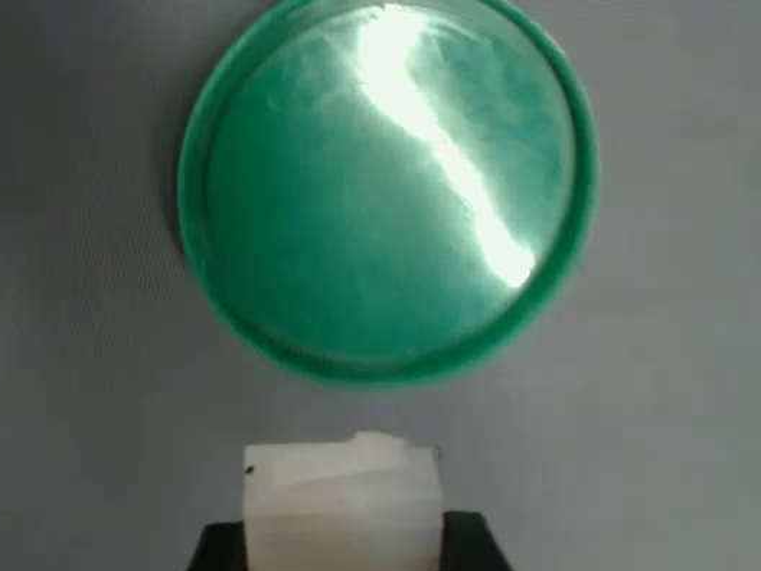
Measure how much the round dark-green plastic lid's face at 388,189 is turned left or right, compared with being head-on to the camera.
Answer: right by 8 deg
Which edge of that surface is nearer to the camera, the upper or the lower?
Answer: the upper edge
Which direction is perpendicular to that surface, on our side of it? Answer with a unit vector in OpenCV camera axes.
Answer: x=0.13, y=0.33, z=-0.93
